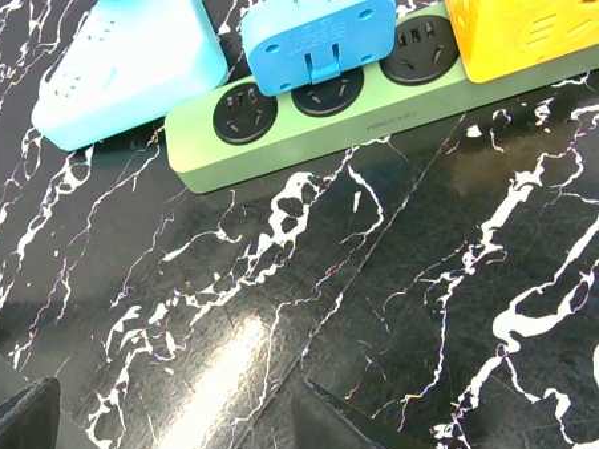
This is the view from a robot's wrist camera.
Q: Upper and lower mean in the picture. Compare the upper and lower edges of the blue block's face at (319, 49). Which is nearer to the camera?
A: the upper edge
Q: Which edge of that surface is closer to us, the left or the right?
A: the left edge
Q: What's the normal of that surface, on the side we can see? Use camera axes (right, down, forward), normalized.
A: (0.21, 0.94, -0.27)
